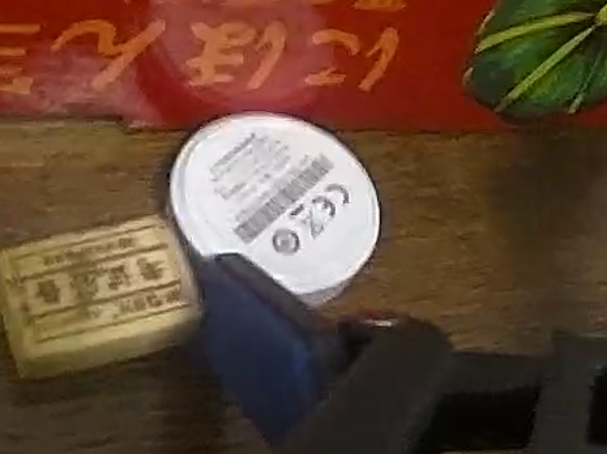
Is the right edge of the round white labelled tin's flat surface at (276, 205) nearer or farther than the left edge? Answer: farther
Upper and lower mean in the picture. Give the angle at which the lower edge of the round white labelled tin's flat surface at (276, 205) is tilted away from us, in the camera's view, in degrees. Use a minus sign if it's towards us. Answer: -34
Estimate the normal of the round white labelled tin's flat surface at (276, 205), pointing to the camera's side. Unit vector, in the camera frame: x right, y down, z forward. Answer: x=0.31, y=-0.52, z=-0.79
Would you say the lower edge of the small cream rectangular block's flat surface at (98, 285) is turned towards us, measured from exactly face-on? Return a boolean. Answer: true
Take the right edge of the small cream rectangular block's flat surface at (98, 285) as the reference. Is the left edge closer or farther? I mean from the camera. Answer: closer
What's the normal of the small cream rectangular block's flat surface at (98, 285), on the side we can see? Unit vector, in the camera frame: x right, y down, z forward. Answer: x=0.36, y=-0.56, z=-0.75
